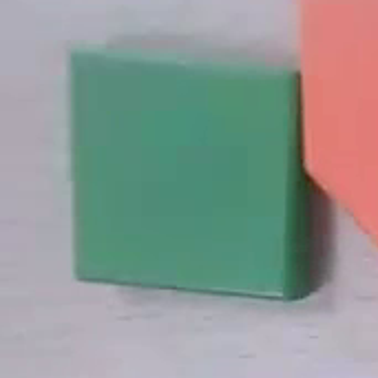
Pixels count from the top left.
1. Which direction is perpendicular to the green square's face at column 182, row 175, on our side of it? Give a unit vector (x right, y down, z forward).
[-0.42, 0.04, -0.90]
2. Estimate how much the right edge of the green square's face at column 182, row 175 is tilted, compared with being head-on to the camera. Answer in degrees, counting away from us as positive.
-25
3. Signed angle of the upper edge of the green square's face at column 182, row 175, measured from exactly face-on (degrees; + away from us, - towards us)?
-2
